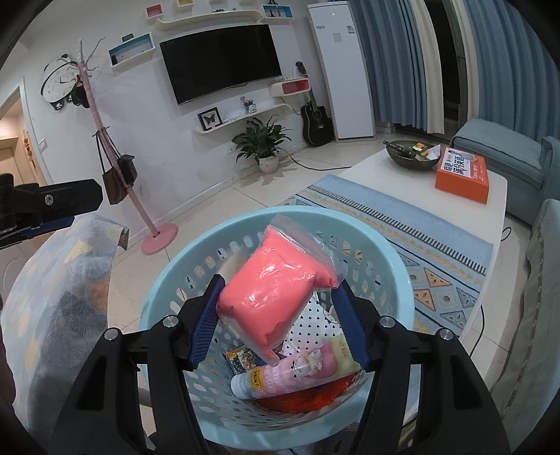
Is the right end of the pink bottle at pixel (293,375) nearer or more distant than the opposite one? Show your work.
Ends: right (353,352); left (231,390)
Axis, left to right (right, down, forward): [0.83, -0.52, -0.20]
Result: nearer
